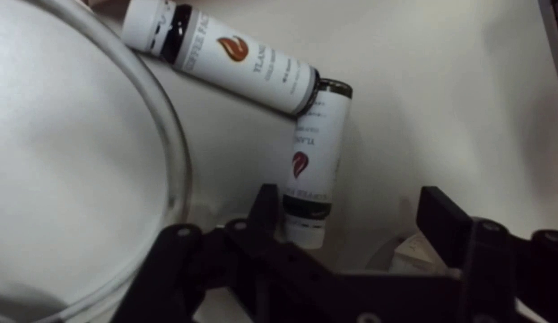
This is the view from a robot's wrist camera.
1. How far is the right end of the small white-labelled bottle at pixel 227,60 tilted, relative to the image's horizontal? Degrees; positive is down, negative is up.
24
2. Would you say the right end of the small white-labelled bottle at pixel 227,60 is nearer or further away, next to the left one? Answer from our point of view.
further away
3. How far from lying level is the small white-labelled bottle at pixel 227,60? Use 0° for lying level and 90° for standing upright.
1 degree
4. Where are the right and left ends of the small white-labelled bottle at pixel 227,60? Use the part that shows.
314,99 and 125,15
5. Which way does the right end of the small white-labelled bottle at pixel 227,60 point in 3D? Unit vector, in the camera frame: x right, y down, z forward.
[0.86, 0.28, 0.42]
